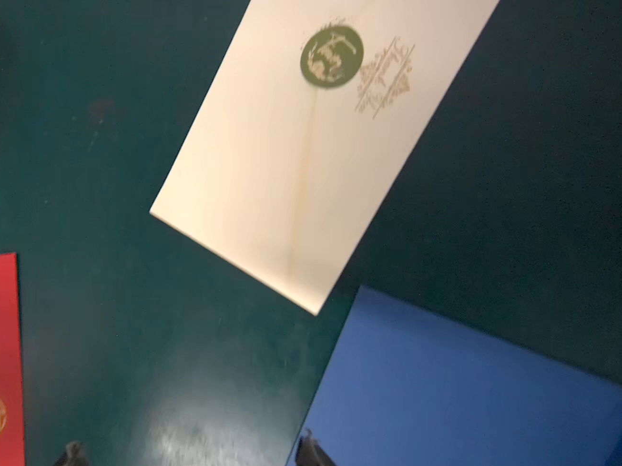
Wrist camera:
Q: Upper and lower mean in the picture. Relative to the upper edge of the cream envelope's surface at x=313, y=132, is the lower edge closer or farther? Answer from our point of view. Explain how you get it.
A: Normal (right, down, forward): [0.04, -0.12, -0.99]
Result: Closer
